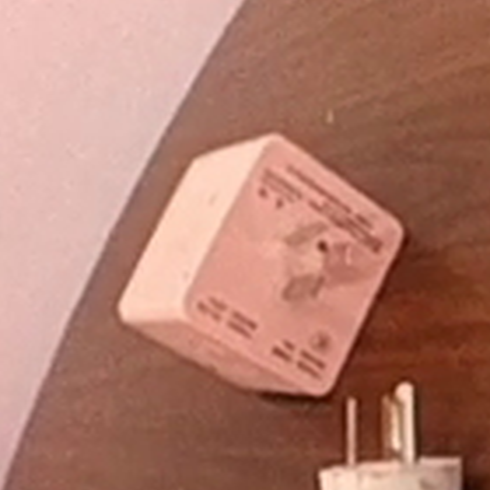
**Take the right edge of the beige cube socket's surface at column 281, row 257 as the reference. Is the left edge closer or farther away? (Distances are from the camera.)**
closer

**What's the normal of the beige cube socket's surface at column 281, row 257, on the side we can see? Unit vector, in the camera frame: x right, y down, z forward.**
x=0.41, y=-0.04, z=-0.91

